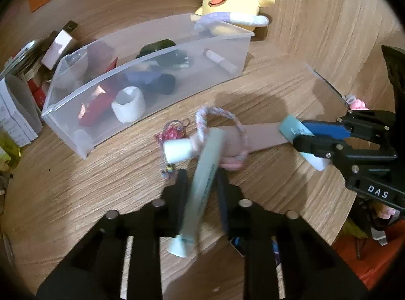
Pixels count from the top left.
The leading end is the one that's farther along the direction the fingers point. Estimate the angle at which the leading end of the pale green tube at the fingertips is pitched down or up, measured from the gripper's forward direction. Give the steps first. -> Ends: upper (218, 128); lower (180, 256)
Axis, lower to upper (right, down, forward): x=0.28, y=-0.88, z=0.38
Fingers: x=-0.01, y=-0.36, z=0.93
Result: 46° up
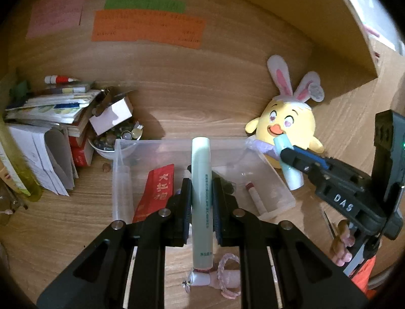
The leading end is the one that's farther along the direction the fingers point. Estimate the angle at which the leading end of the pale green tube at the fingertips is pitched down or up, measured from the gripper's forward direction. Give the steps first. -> Ends: upper (201, 137); lower (203, 269)
Axis, lower to upper (right, down, forward): x=-0.01, y=-0.96, z=0.29
Fingers: x=-0.01, y=-0.33, z=0.94
Result: 54° up
